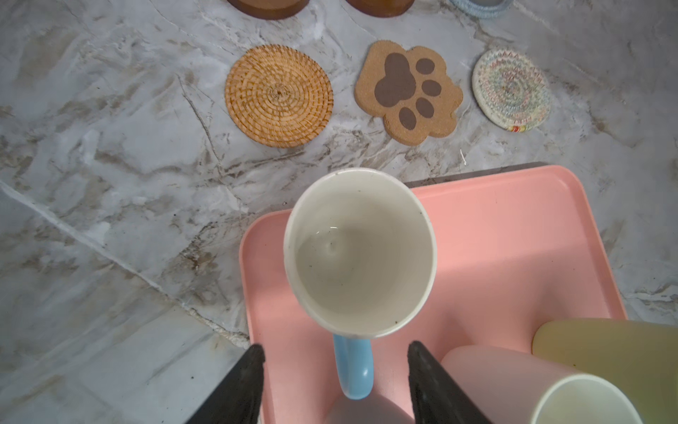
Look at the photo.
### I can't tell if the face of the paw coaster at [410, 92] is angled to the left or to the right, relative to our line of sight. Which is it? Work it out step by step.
Normal (right, down, forward): (0.18, -0.21, -0.96)
Result: right

